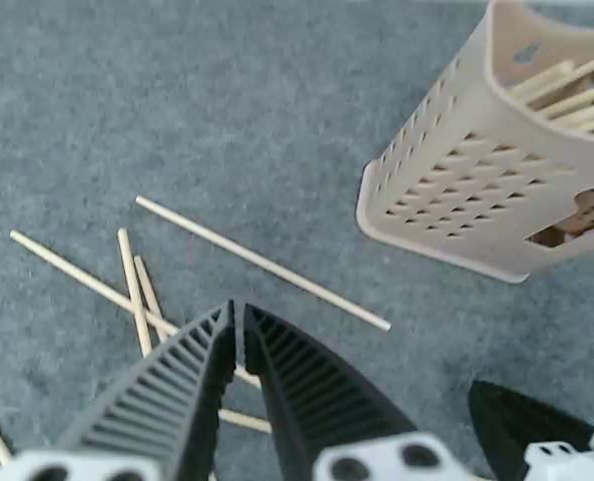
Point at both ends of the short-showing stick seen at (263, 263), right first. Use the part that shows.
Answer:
(390, 327) and (136, 198)
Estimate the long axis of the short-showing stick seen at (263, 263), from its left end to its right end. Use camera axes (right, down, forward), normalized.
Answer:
(0.89, 0.45, 0.04)
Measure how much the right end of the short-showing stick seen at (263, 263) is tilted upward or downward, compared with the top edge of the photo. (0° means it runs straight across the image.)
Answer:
downward by 27 degrees
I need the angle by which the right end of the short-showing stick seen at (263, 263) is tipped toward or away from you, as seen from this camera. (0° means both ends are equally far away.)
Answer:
0 degrees
